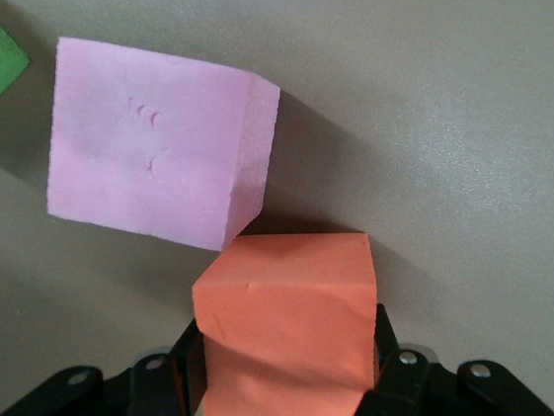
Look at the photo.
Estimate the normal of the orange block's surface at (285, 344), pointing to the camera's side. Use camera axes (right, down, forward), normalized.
(-0.18, 0.25, -0.95)
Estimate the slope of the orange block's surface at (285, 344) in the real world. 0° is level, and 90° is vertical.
2°.
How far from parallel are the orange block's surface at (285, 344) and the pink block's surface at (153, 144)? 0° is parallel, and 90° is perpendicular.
3°.
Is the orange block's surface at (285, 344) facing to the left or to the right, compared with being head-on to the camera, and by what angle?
To the left by 10°.
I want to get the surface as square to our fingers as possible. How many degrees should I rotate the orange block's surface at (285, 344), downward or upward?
Turn it upward by 4°.
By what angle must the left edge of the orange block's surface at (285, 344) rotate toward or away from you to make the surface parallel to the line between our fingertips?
Turn it toward me by 5°.
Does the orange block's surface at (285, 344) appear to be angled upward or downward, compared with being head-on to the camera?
Downward.
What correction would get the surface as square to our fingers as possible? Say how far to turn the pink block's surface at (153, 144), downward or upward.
0°.
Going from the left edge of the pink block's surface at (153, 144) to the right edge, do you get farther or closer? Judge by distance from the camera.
Closer.
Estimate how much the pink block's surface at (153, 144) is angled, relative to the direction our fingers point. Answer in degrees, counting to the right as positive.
-5
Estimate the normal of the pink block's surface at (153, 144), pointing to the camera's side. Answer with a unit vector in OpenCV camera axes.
(-0.18, 0.19, -0.96)
